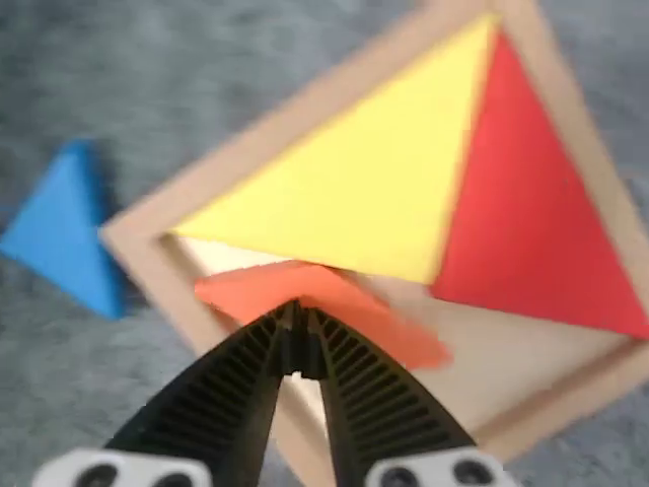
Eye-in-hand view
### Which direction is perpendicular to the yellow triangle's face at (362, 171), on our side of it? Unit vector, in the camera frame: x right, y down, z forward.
[0.05, 0.22, -0.97]

